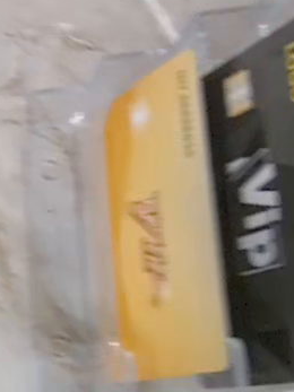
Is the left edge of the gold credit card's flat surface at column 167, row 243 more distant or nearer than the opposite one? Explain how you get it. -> Normal (right, down, forward): (-0.78, -0.11, -0.62)
Result: More distant.
